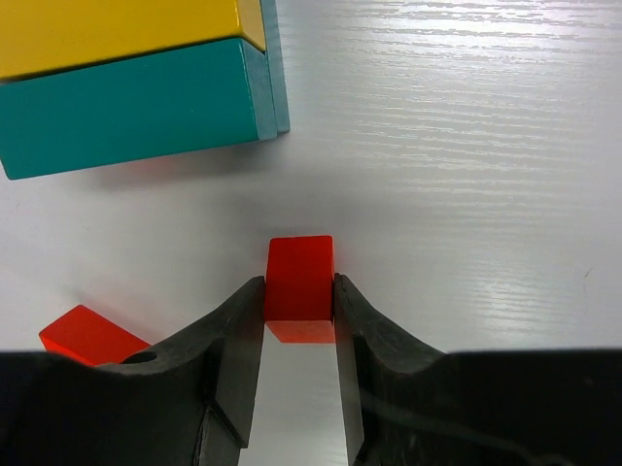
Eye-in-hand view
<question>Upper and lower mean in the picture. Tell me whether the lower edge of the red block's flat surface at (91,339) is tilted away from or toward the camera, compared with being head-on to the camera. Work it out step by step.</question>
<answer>Normal (right, down, forward): (0.52, -0.80, -0.29)
Result: toward the camera</answer>
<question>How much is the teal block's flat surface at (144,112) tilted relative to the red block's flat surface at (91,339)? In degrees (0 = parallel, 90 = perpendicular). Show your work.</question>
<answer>Normal (right, down, forward): (-0.11, 0.29, -0.95)
Other normal: (0.52, -0.80, -0.29)
Result: 89 deg</answer>
